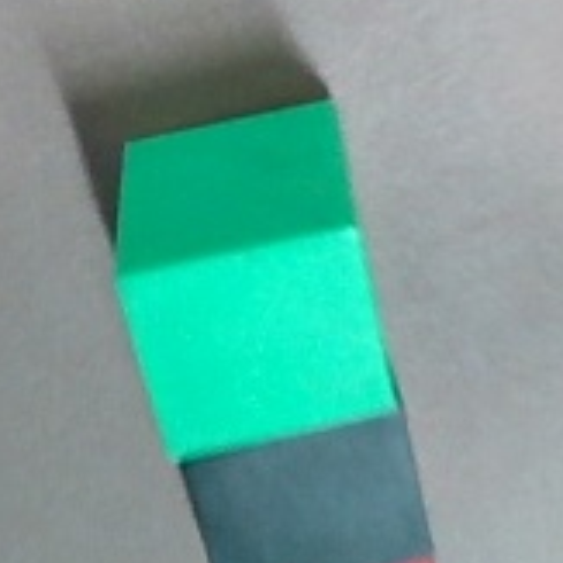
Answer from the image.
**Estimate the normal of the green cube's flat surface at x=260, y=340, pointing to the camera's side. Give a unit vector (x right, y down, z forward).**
x=0.05, y=0.54, z=-0.84

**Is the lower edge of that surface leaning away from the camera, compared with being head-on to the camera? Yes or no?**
yes

